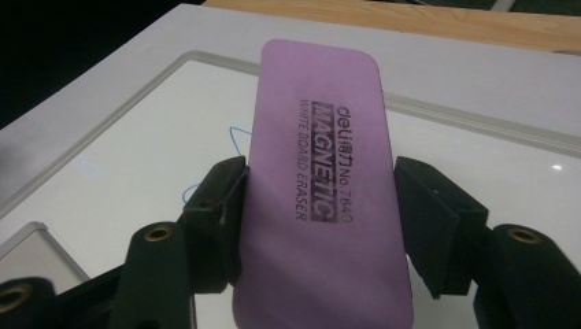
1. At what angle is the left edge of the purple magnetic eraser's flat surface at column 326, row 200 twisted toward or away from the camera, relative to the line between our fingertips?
Toward the camera by 4 deg.
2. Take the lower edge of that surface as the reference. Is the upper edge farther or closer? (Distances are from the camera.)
Farther.
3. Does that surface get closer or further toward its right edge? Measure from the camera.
Further.
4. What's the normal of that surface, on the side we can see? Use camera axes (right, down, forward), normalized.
(0.07, -0.46, -0.88)
